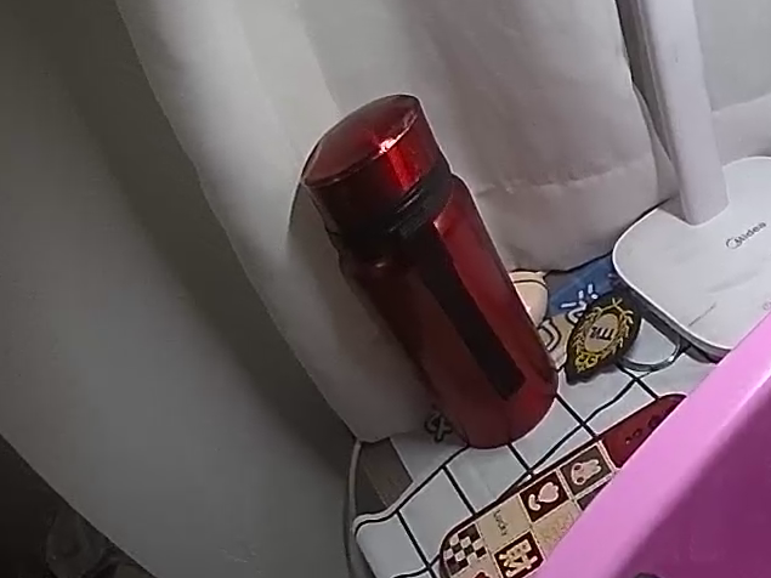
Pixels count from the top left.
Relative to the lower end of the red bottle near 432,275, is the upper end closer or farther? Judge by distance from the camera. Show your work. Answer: Ends: upper 350,113; lower 528,430
Axis, lower to upper (right, down, forward): [-0.52, -0.75, -0.42]
Result: Closer.
